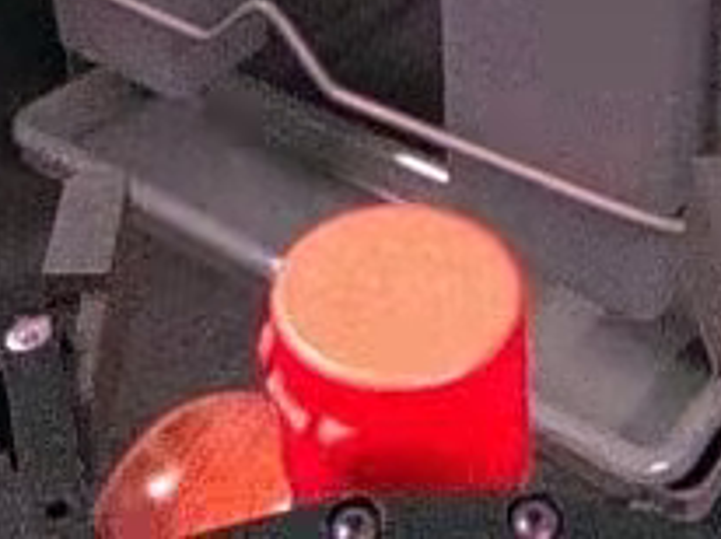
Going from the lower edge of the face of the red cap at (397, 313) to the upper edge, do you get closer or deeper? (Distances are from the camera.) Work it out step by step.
Normal (right, down, forward): (-0.10, -0.71, -0.70)
Result: Deeper

